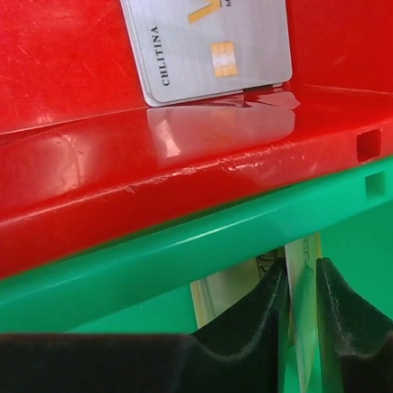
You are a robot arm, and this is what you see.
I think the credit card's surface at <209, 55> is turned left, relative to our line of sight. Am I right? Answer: no
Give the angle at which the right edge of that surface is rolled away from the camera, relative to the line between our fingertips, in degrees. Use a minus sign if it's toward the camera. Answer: 32
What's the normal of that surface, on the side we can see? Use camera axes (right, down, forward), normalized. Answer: [0.28, 0.23, -0.93]
